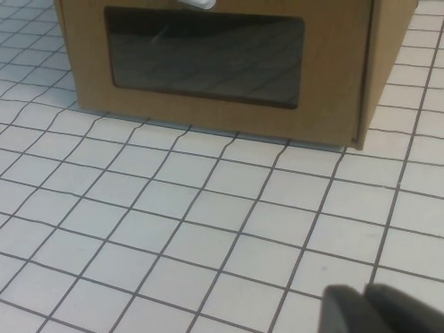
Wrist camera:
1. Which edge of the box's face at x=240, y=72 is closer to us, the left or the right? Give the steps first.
Normal (right, down, forward): [-0.37, 0.56, -0.74]
Result: The right edge.
